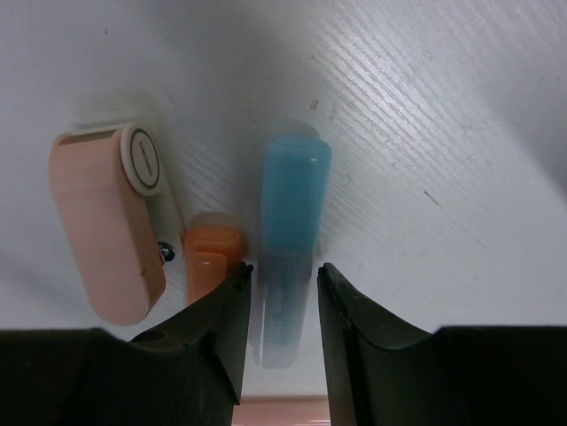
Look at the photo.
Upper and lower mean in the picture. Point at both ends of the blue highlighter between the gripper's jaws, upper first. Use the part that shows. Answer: (x=300, y=135) and (x=271, y=368)
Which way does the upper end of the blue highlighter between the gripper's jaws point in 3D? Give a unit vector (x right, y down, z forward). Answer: (0.09, -0.85, -0.52)
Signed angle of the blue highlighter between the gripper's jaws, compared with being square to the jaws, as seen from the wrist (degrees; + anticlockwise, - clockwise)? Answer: -6
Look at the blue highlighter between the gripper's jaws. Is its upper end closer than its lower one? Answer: Yes.
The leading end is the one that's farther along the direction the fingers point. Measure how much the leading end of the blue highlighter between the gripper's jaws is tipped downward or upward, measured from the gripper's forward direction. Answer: Upward by 73°.
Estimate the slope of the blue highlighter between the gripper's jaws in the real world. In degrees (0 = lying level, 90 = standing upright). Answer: 3°.
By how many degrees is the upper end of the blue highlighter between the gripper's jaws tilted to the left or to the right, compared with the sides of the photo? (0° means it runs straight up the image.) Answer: To the right by 7°.
